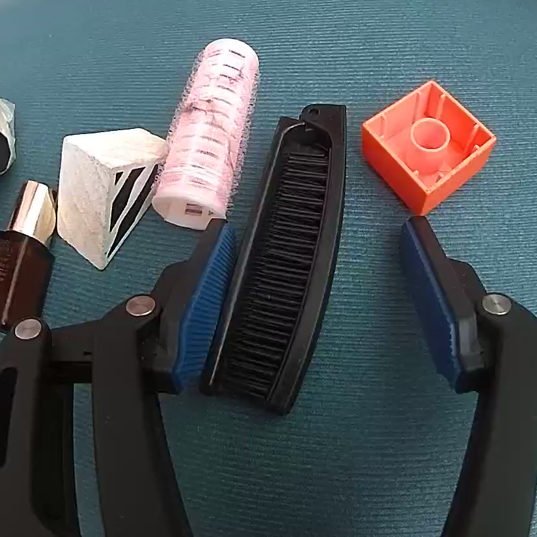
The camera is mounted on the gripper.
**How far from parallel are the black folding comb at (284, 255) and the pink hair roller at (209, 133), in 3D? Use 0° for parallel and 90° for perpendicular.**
7 deg

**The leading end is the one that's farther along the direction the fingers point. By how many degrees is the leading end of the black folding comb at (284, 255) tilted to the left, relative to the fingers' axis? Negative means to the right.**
-12

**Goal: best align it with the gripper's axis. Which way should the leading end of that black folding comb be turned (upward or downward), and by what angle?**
turn it down by 37 deg

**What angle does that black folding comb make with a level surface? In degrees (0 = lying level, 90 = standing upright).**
2 deg

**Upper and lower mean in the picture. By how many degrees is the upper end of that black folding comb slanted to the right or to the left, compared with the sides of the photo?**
right by 12 deg

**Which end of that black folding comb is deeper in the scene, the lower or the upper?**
upper

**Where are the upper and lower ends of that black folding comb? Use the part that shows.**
(319, 99) and (250, 408)

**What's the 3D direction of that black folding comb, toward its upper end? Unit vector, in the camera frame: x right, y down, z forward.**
(0.22, -0.94, 0.27)

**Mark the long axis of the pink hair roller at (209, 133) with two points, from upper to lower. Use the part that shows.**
(233, 38) and (189, 229)

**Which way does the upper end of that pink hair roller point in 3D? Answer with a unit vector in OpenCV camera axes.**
(0.10, -0.96, 0.24)

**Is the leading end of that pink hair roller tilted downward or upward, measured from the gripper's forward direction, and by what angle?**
up by 40 deg

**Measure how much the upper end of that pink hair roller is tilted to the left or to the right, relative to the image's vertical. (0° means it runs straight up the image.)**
right by 13 deg

